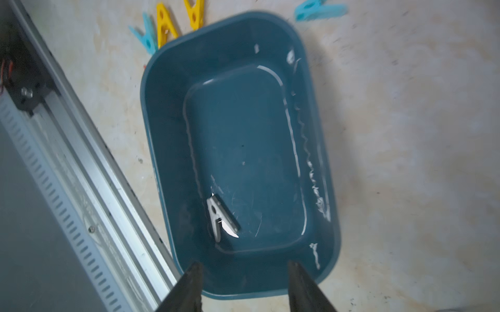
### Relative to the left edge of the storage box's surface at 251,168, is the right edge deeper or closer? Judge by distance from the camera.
closer

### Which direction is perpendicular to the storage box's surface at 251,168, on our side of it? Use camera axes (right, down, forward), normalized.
(-0.15, -0.02, -0.99)

